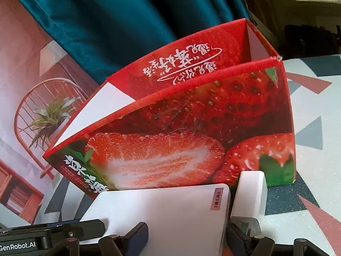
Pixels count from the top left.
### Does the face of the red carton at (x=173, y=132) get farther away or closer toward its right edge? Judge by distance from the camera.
Closer

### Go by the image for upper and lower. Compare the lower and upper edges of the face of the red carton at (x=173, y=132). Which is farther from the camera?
Lower

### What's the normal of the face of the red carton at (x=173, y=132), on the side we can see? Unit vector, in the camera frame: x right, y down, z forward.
x=-0.24, y=0.62, z=-0.74

